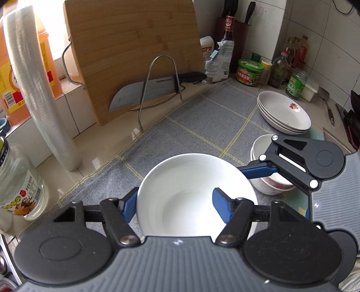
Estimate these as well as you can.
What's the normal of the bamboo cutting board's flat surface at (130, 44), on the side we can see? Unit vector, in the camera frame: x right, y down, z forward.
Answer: (0.77, 0.25, -0.59)
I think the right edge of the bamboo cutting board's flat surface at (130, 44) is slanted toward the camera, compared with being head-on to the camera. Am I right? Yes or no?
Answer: no
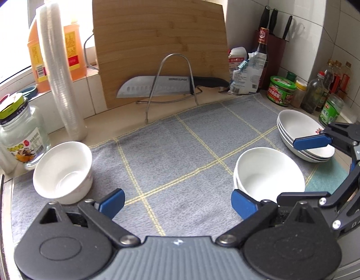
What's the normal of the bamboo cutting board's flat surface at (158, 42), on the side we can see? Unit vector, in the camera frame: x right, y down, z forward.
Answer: (0.52, 0.32, -0.79)
